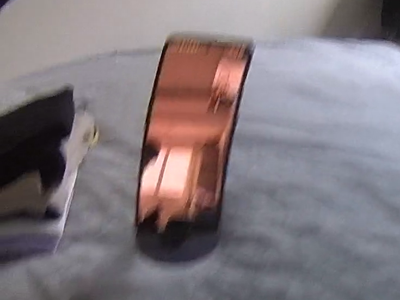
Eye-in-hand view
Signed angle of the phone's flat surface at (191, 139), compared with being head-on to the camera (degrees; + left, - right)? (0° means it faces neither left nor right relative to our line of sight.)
0
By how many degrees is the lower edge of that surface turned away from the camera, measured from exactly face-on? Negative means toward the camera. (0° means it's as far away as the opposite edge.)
2
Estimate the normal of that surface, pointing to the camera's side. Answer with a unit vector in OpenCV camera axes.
x=0.01, y=0.07, z=-1.00
